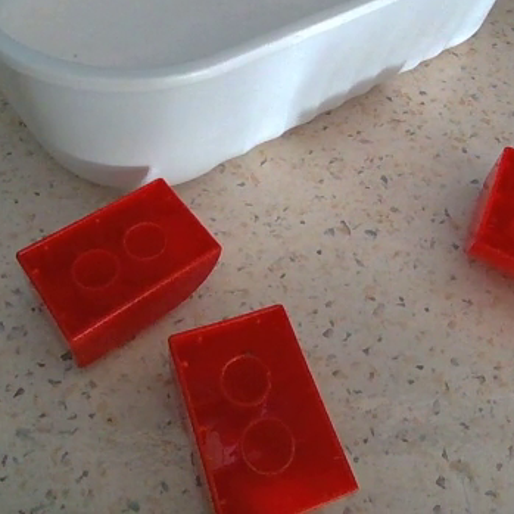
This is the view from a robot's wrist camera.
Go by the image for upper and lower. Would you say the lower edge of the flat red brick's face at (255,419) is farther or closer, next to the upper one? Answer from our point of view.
closer
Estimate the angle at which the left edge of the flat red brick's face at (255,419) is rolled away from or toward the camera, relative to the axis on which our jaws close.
5° toward
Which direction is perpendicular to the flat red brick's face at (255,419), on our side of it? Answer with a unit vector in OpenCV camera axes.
(0.08, -0.52, -0.85)
